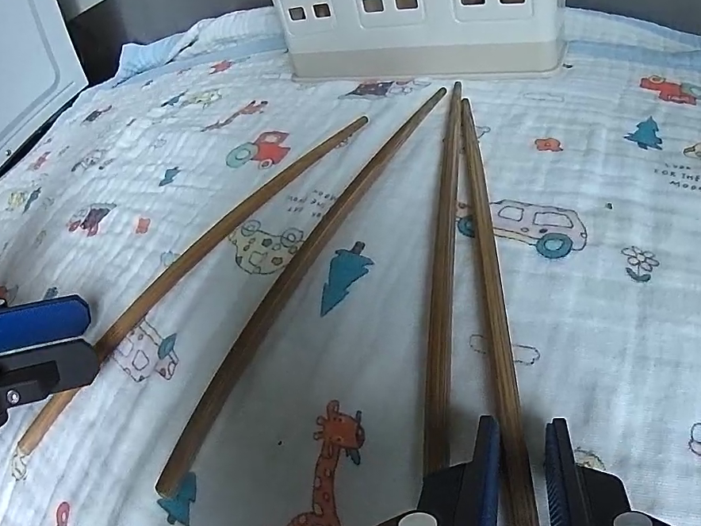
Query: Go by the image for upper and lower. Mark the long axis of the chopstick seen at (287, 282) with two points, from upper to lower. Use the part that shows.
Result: (443, 87) and (163, 496)
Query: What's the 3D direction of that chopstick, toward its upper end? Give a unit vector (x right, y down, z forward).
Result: [0.48, -0.71, 0.51]
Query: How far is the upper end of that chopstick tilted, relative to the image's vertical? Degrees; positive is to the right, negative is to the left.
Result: 34
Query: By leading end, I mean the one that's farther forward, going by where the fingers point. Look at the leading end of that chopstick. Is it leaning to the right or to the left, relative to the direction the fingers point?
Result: Right
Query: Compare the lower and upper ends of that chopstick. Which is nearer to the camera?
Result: Lower
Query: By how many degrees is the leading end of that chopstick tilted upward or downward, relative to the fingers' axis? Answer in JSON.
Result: {"direction": "up", "degrees": 39}
